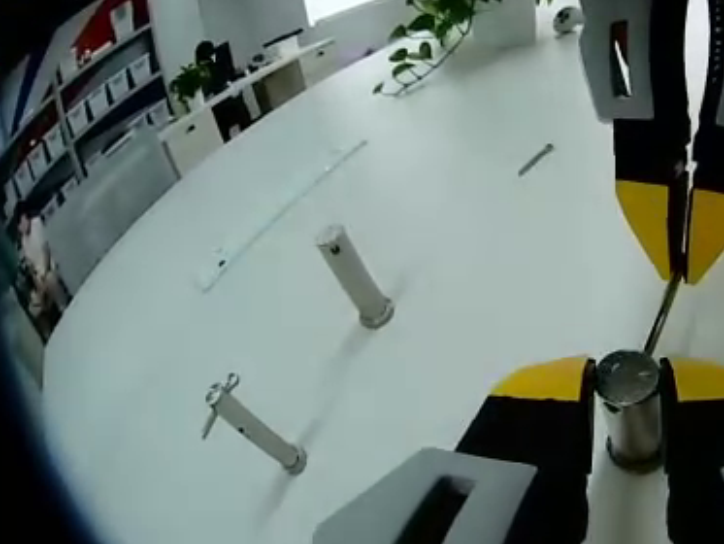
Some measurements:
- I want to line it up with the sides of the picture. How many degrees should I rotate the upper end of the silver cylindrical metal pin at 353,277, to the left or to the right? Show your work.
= Ends: upper 325,229; lower 385,323
Result: Turn it to the right by 33 degrees
